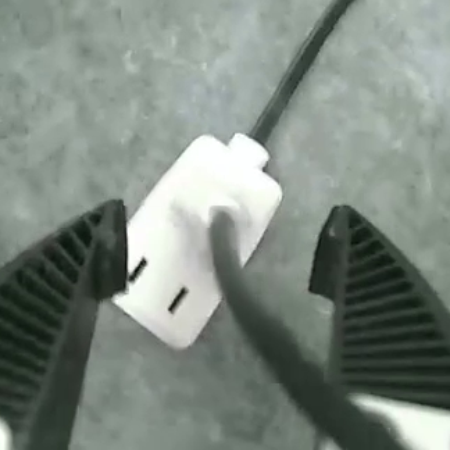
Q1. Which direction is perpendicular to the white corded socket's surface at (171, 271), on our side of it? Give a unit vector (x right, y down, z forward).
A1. (0.17, -0.10, -0.98)

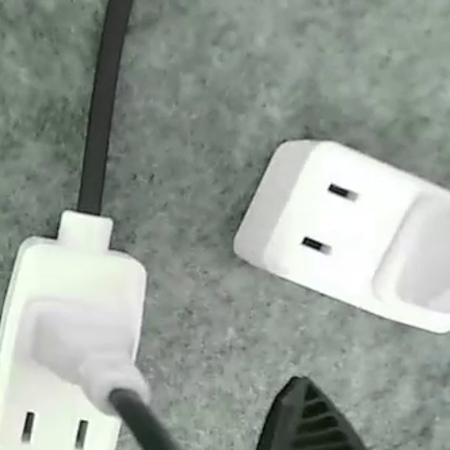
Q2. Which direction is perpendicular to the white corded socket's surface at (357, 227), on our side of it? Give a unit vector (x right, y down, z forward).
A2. (0.28, 0.11, -0.95)

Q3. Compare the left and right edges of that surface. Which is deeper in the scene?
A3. right

